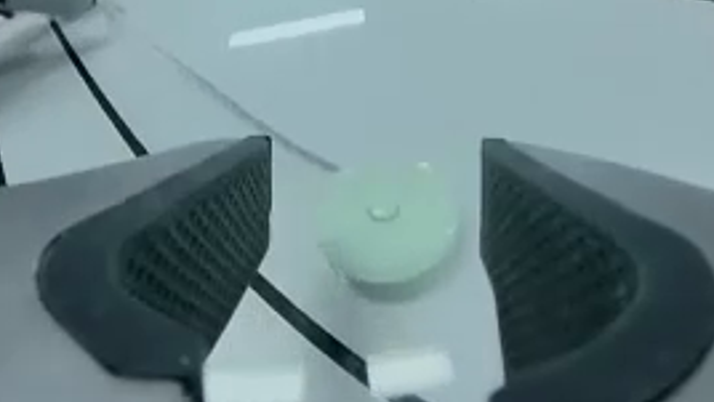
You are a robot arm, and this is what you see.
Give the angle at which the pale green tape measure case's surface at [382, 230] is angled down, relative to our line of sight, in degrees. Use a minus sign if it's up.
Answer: -26
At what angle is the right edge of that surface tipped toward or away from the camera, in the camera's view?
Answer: toward the camera by 7 degrees
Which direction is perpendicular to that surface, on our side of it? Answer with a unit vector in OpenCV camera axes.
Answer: x=-0.15, y=-0.50, z=-0.85
